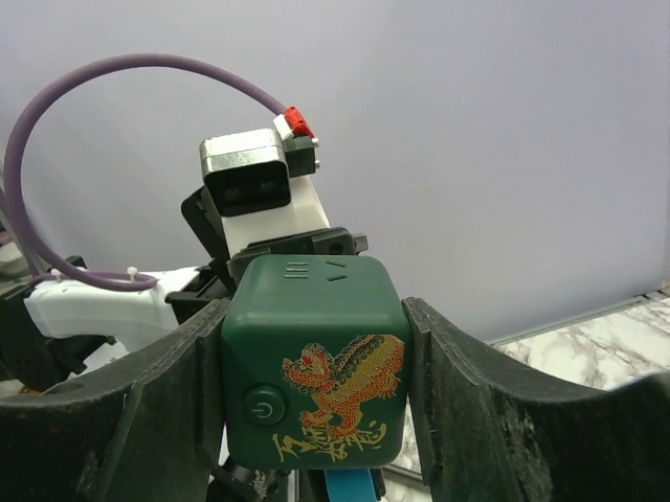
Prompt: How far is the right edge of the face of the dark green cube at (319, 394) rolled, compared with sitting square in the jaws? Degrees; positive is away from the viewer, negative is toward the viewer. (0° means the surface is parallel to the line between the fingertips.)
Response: 1

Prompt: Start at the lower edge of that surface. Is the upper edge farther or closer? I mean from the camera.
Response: Closer

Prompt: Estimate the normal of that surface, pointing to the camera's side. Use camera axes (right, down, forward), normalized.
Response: x=0.02, y=0.25, z=-0.97

